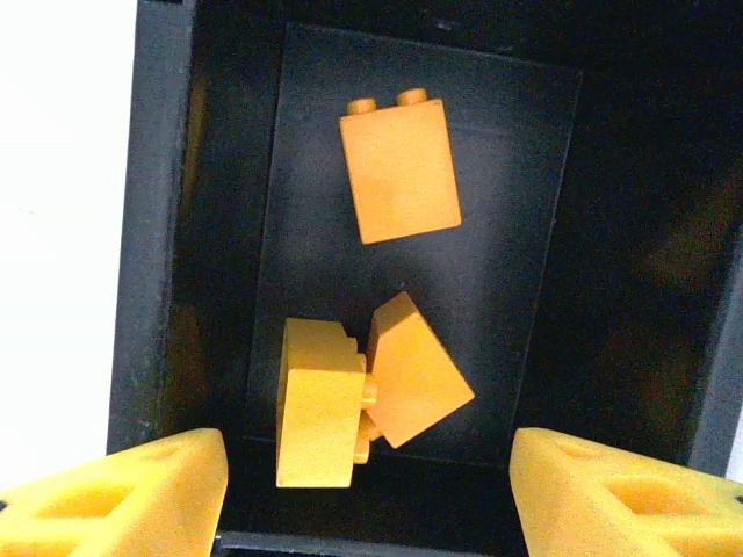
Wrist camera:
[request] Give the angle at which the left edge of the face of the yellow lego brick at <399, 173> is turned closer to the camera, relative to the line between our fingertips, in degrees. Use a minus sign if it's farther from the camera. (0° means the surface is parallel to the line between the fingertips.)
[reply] 2
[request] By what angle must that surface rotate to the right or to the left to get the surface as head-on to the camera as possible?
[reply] Turn it 6° left
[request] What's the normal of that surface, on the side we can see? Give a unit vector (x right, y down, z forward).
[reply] (0.05, 0.17, -0.99)
